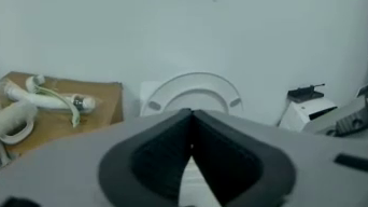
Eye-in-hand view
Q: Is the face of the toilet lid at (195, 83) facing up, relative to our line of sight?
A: No.
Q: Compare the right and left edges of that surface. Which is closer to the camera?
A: Left.
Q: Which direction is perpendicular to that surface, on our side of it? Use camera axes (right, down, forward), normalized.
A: x=0.17, y=0.43, z=-0.89
